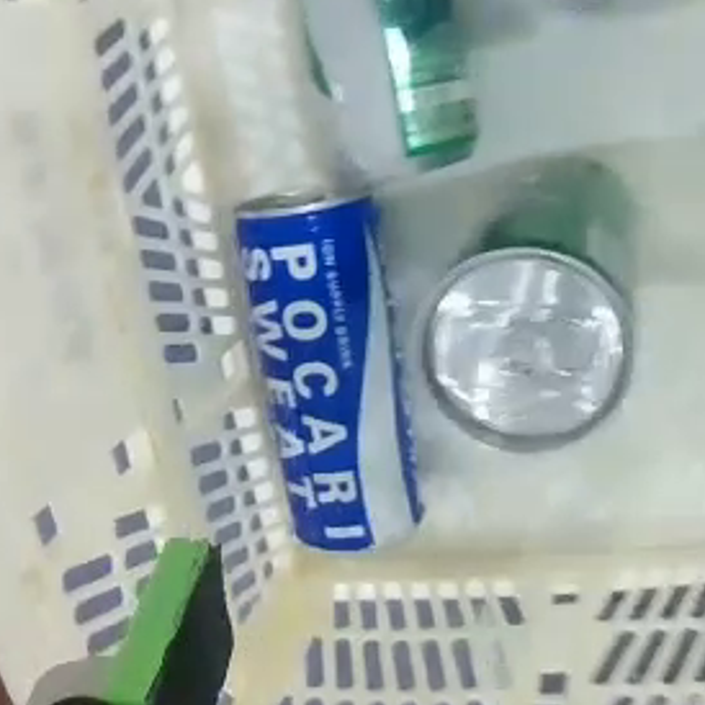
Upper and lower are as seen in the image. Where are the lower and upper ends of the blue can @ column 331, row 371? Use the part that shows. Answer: column 364, row 550 and column 300, row 191
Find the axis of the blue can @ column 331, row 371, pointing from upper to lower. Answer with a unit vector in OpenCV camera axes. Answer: x=0.16, y=0.93, z=0.33
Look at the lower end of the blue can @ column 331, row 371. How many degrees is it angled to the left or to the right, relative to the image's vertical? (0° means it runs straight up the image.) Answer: 10 deg right
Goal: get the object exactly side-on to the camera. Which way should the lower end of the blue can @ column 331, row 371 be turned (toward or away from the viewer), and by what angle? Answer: turn it 21 deg toward the viewer
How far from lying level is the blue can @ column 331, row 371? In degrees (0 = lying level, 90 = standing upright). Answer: 1 deg
